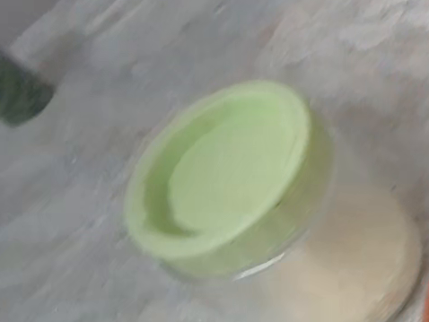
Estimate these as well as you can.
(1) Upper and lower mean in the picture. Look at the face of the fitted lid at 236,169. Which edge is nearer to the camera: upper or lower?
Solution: Lower
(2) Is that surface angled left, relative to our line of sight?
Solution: Yes
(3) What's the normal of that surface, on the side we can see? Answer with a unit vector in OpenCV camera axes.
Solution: [-0.70, -0.52, -0.50]
